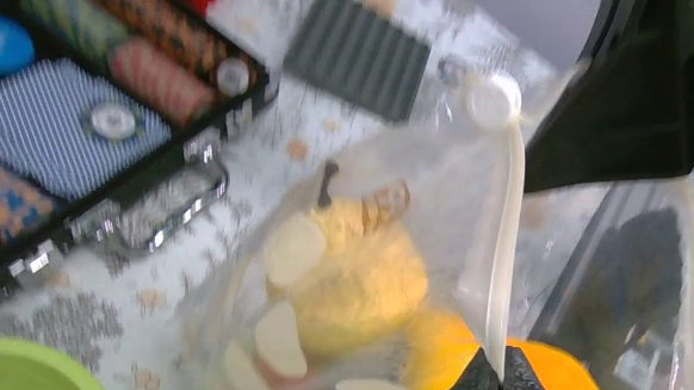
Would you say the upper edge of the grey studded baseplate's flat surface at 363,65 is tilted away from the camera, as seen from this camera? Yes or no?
Yes

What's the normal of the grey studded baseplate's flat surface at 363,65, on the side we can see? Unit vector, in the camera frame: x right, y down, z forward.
(0.29, -0.46, -0.84)

